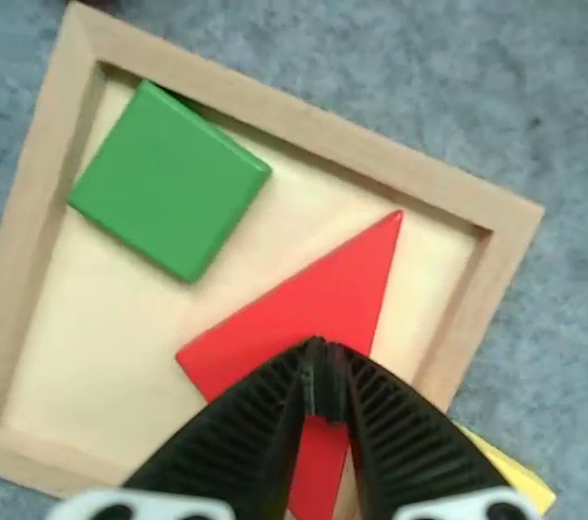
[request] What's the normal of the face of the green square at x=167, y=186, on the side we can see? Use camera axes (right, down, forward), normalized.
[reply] x=-0.10, y=0.16, z=-0.98
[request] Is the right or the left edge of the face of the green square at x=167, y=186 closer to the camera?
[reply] the right edge
